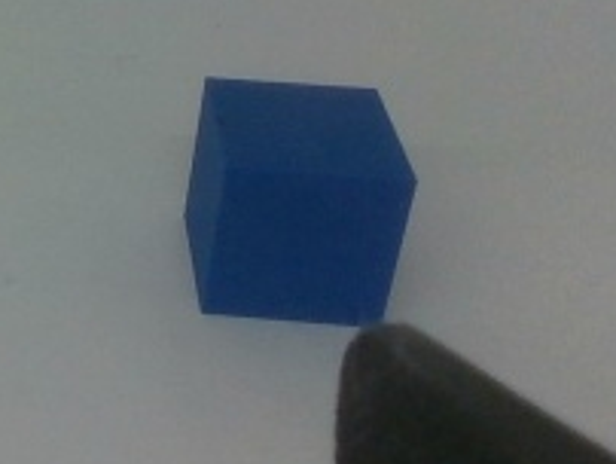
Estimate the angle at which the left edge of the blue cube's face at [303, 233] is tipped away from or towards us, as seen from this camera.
14 degrees towards
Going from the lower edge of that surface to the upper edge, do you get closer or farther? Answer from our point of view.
Closer
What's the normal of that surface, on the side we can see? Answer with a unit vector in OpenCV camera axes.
(0.19, 0.62, -0.76)
